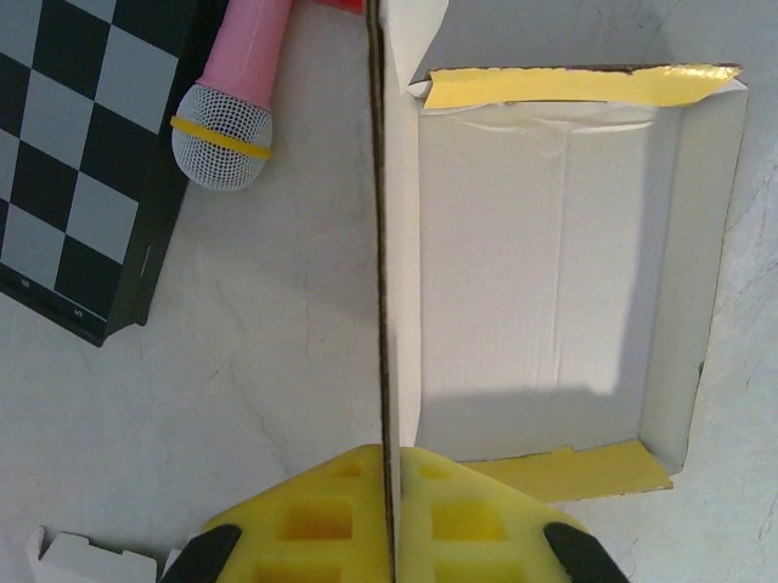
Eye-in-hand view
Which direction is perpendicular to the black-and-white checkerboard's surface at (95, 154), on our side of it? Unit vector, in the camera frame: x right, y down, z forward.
x=-0.20, y=0.27, z=-0.94
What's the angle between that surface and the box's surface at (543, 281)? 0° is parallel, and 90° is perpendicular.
10 degrees.
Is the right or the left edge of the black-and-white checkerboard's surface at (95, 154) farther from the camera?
Left.
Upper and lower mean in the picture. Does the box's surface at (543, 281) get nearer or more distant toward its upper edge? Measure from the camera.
Nearer.
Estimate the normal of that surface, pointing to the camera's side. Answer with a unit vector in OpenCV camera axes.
x=-0.03, y=0.27, z=-0.96
